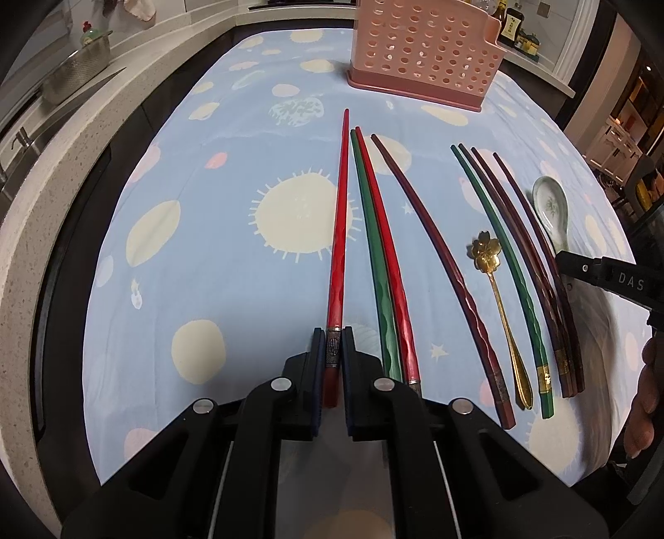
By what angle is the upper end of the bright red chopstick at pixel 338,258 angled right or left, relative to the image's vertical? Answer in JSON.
{"direction": "right", "degrees": 3}
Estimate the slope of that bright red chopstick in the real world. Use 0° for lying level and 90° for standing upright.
0 degrees
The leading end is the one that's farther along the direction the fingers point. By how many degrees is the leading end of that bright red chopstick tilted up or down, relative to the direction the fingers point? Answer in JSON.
{"direction": "up", "degrees": 50}
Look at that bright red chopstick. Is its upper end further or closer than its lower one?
Further
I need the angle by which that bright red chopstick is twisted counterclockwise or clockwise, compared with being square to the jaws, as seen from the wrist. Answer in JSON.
{"direction": "clockwise", "degrees": 5}
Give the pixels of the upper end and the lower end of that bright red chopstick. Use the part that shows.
346,109 and 328,407
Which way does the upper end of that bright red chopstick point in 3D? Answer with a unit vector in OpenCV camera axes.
x=0.06, y=-0.90, z=0.42
